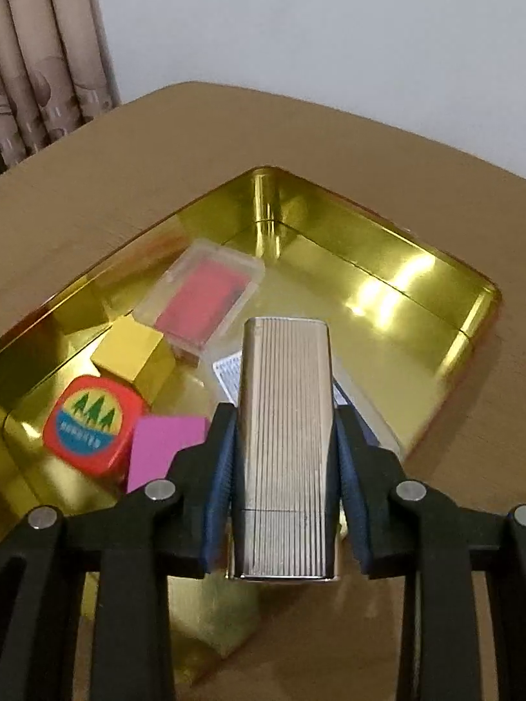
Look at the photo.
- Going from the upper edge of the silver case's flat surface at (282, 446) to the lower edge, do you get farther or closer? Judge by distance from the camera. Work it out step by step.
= Normal (right, down, forward): x=-0.02, y=-0.52, z=-0.86
Result: closer
